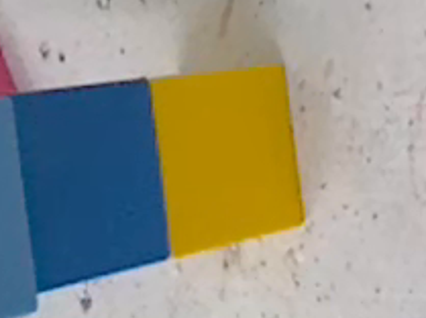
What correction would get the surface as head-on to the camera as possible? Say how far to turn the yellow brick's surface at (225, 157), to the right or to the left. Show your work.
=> Normal (right, down, forward): (0.72, -0.05, -0.69)
Result: turn it 47° left
